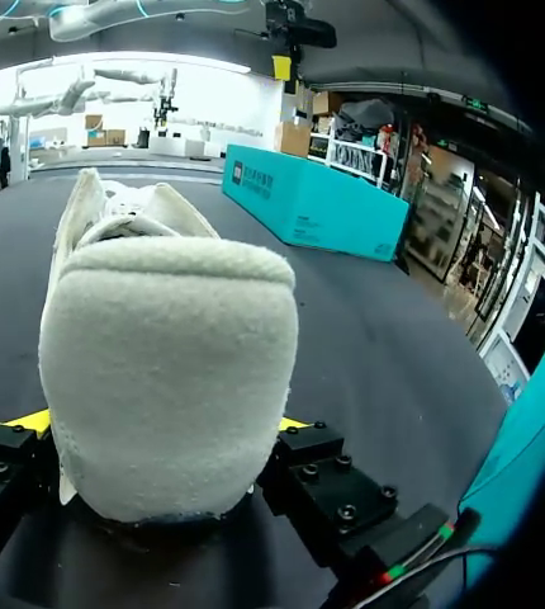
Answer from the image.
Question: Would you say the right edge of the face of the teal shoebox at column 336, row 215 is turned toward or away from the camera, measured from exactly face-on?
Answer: Away from the camera.

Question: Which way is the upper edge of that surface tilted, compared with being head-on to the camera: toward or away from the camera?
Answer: Toward the camera.

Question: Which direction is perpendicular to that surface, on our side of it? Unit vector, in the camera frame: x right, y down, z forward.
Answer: x=0.39, y=0.60, z=-0.70

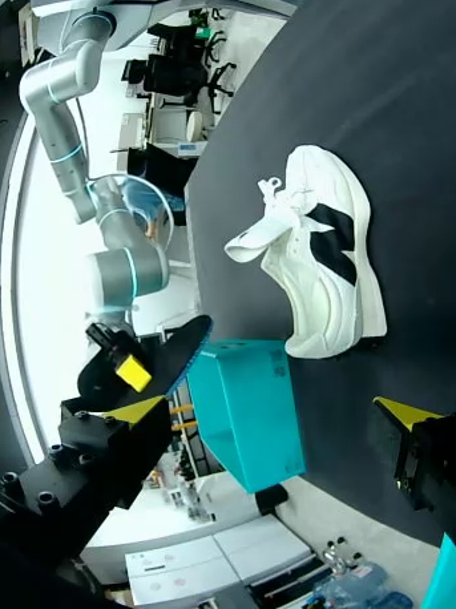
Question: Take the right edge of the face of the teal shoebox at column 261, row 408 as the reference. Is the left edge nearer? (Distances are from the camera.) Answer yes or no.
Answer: Yes.

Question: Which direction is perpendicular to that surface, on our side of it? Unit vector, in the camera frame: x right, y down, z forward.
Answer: x=0.34, y=-0.12, z=-0.93

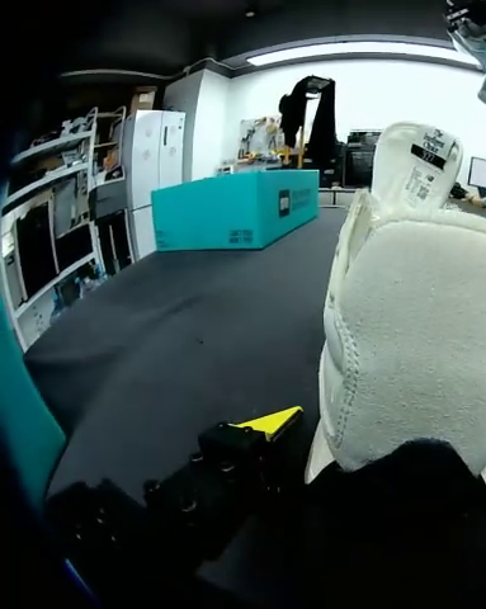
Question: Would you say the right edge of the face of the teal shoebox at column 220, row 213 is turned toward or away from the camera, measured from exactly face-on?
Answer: Toward the camera.

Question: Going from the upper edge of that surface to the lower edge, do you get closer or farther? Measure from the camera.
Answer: Farther.

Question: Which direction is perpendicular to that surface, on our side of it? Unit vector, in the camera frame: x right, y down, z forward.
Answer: x=-0.48, y=0.46, z=-0.75

